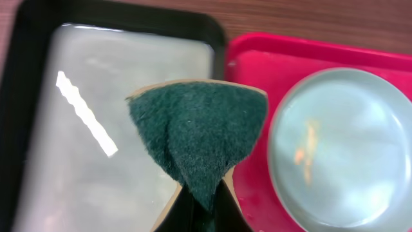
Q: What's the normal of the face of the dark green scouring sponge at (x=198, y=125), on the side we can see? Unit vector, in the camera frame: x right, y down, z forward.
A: (0.07, -0.05, -1.00)
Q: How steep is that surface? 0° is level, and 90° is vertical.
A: 7°
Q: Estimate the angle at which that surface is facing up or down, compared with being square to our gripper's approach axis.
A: 29° up
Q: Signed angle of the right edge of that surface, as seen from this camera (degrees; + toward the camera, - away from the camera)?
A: -2
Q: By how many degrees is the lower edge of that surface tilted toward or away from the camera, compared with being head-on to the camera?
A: 0°
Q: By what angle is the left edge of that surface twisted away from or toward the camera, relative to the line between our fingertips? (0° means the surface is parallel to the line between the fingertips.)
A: 4° toward the camera
